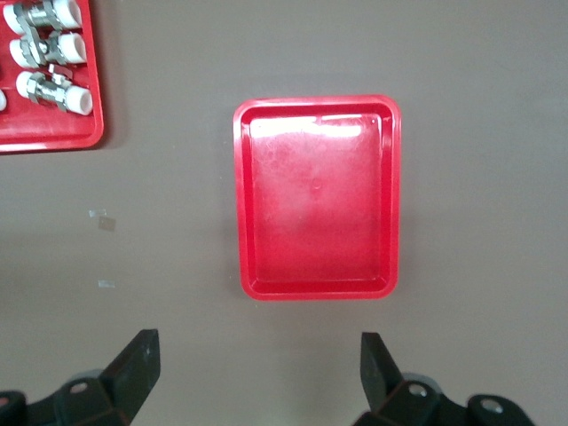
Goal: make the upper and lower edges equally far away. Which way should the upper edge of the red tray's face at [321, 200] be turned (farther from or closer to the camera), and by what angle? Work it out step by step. Normal (right, down, forward): x=-0.04, y=0.15, z=-0.99
Result: turn it 7° farther from the camera
